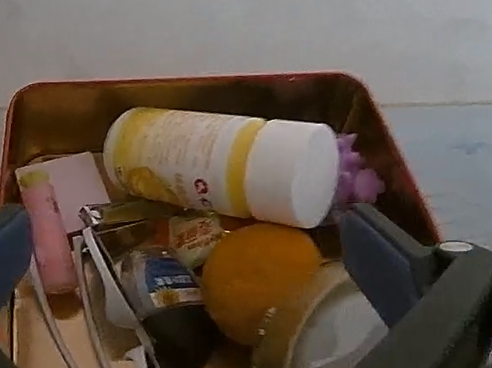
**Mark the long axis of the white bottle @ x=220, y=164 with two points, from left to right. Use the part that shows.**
x=104, y=145 and x=337, y=180

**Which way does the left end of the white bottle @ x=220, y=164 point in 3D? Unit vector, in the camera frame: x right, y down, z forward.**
x=-0.86, y=-0.14, z=0.50

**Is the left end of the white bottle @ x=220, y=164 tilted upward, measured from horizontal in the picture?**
Yes.

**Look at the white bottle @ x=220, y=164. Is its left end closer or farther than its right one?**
Farther.

